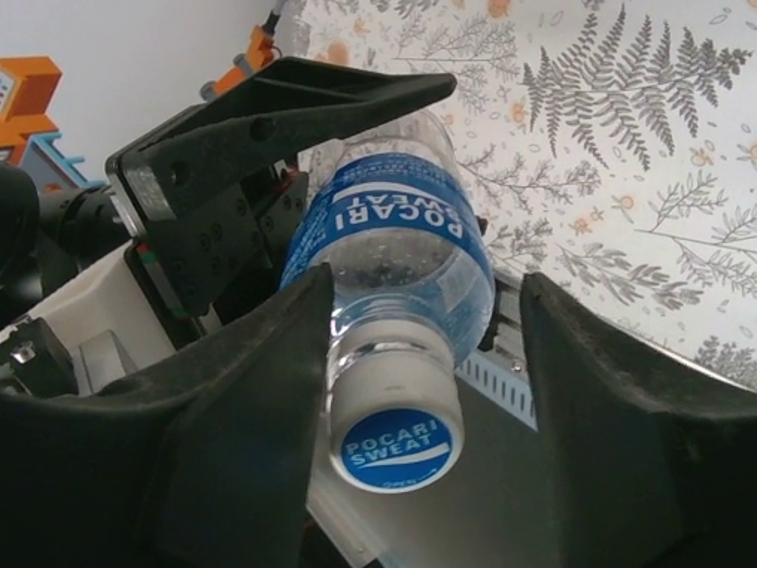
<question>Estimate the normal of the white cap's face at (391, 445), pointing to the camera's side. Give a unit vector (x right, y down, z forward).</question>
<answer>x=-0.01, y=0.55, z=-0.84</answer>
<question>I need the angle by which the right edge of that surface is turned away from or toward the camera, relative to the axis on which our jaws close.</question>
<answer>5° away from the camera</answer>
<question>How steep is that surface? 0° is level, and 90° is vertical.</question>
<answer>55°</answer>
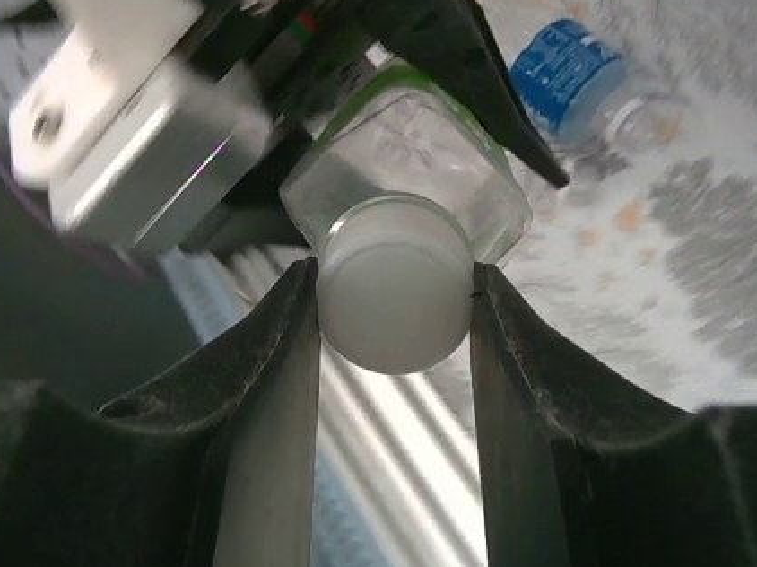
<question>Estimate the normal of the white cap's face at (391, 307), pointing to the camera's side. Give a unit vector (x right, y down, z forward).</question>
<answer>x=0.06, y=0.36, z=-0.93</answer>
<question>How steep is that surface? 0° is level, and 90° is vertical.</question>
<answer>44°</answer>
